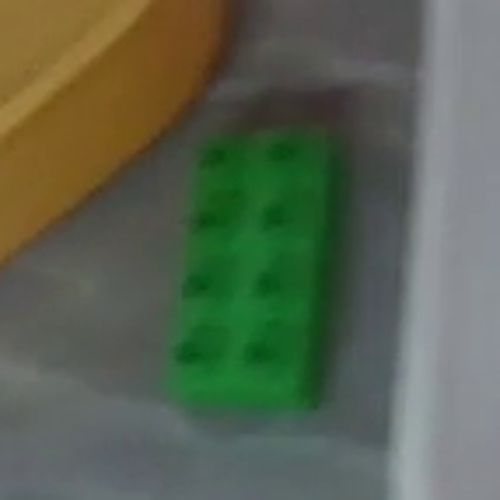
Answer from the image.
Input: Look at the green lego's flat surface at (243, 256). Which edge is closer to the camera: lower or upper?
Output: Lower.
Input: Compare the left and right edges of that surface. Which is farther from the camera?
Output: Left.
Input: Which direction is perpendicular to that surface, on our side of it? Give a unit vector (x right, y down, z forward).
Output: (-0.27, -0.34, -0.90)
